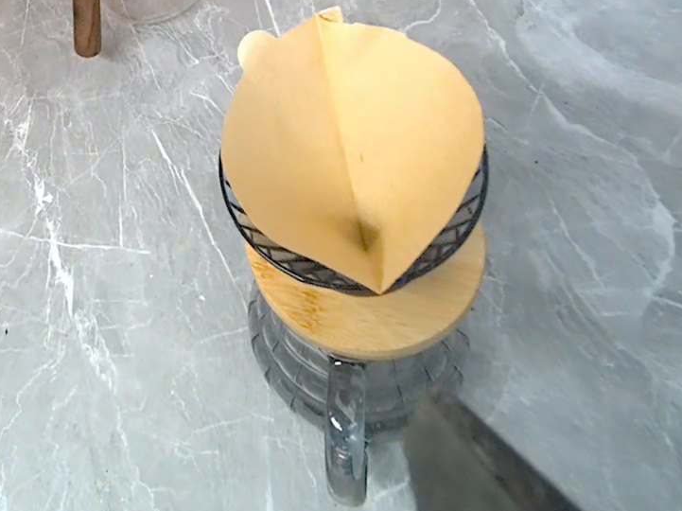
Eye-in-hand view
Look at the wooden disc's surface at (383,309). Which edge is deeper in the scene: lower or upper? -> Upper.
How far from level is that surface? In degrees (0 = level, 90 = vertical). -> 1°.
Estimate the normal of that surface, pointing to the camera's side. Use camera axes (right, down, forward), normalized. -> (-0.02, -0.39, -0.92)
